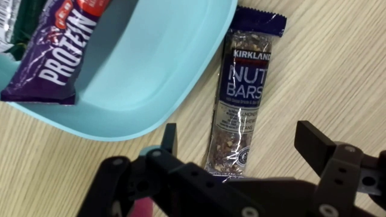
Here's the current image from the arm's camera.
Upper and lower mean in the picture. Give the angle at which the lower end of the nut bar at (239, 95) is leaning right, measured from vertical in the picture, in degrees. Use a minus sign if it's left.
-11
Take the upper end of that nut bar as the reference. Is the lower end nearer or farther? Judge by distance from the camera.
Farther
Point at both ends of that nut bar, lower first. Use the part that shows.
(223, 177) and (256, 8)
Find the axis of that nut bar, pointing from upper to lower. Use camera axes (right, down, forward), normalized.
(-0.12, 0.94, 0.31)
